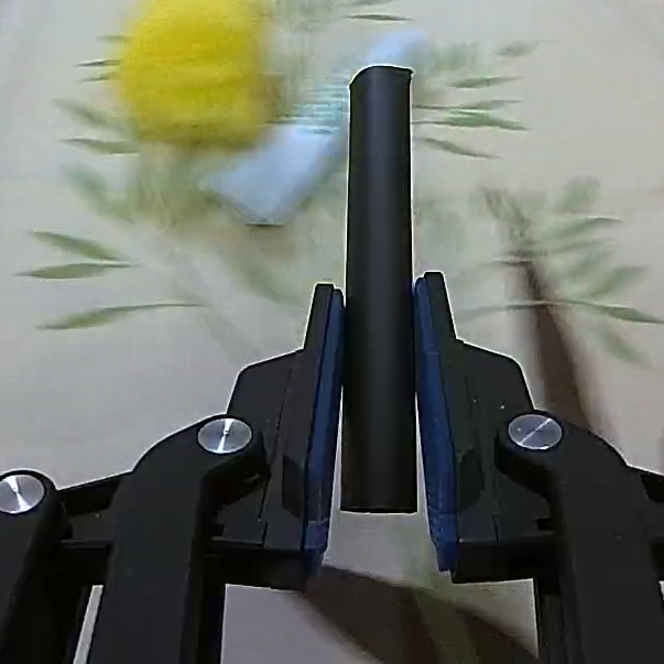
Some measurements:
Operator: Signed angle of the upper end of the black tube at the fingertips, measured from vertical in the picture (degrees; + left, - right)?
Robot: 0
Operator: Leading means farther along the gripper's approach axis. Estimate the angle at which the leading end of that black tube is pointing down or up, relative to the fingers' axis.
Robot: Up by 40 degrees.
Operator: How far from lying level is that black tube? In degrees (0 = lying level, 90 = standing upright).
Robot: 11 degrees.
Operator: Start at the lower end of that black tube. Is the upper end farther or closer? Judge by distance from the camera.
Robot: Farther.
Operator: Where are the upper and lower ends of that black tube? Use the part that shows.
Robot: <378, 66> and <378, 511>
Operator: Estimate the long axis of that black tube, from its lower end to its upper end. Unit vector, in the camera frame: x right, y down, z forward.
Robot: x=0.03, y=-0.95, z=0.31
